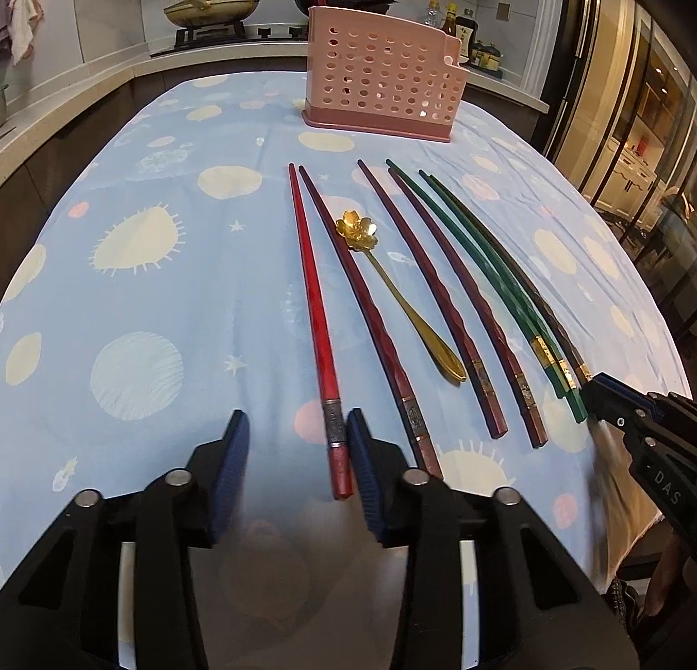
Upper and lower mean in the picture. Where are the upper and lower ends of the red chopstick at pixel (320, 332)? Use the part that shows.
(291, 164) and (343, 499)

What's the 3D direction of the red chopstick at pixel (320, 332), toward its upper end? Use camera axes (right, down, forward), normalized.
x=-0.18, y=-0.85, z=0.50

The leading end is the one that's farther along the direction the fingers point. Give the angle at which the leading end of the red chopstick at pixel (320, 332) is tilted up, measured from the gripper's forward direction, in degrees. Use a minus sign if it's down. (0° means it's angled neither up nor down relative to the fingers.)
43

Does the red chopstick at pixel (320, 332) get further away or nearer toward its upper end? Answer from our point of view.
further away

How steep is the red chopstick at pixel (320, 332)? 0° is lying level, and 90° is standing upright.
0 deg

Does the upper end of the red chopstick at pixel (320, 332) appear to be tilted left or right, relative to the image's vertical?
left

